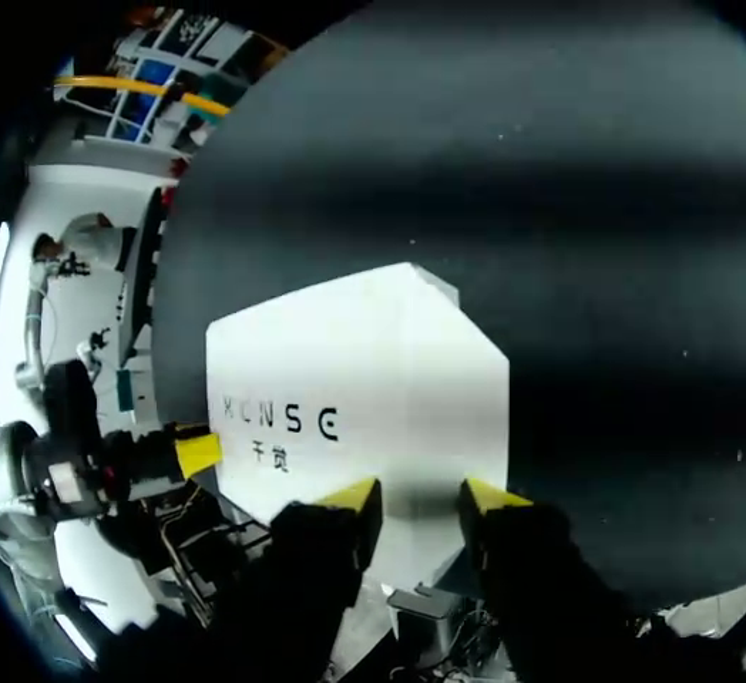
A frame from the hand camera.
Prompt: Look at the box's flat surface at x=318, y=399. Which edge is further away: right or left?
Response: Left

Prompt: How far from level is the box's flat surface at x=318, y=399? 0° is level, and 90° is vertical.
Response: 2 degrees

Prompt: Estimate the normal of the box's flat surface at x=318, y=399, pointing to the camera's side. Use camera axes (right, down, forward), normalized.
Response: x=-0.60, y=-0.06, z=-0.80

